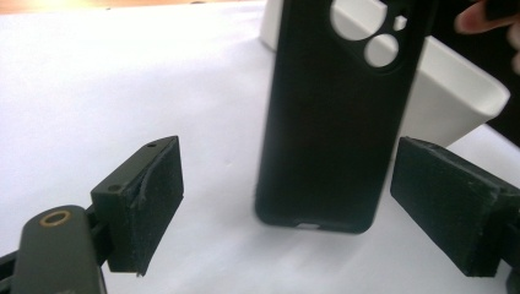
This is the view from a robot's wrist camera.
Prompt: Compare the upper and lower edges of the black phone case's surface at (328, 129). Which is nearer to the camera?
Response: The upper edge

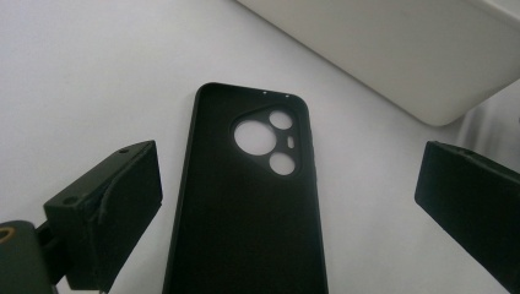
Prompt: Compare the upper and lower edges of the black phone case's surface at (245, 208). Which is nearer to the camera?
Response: The lower edge

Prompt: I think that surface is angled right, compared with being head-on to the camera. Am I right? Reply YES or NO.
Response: YES

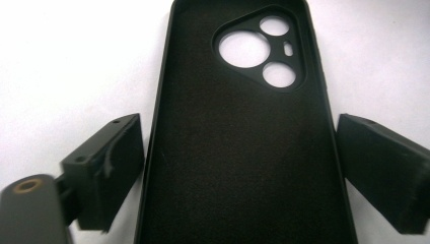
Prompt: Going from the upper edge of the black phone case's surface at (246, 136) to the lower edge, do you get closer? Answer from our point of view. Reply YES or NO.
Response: YES

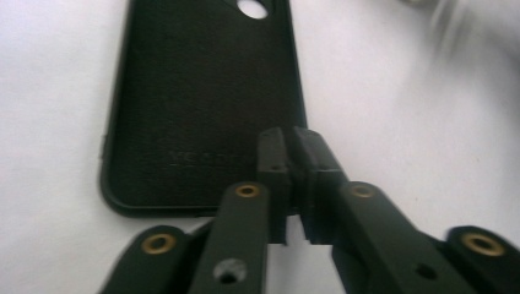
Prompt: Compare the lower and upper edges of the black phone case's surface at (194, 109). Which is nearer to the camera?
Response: The lower edge

